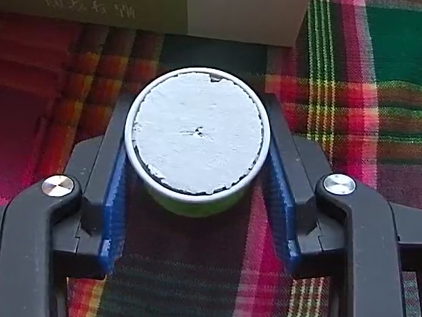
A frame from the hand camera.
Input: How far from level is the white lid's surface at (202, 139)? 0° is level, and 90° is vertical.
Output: 1°
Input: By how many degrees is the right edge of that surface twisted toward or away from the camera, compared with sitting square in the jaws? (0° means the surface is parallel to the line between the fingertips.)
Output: 0°
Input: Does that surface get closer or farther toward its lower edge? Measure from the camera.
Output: closer
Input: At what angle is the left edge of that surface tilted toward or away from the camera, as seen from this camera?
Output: 2° toward
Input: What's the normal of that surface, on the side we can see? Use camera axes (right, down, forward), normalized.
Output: (0.04, -0.28, -0.96)
